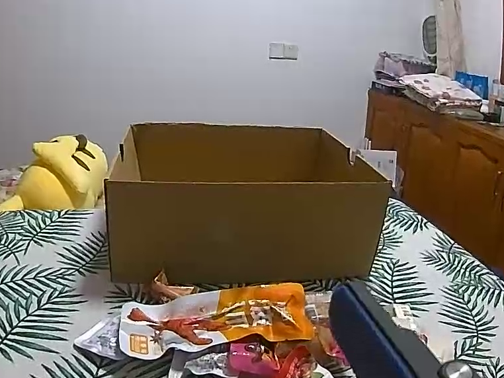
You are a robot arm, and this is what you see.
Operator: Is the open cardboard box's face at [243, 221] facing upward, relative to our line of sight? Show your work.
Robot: Normal (right, down, forward): [0.19, 0.41, -0.89]
Result: No
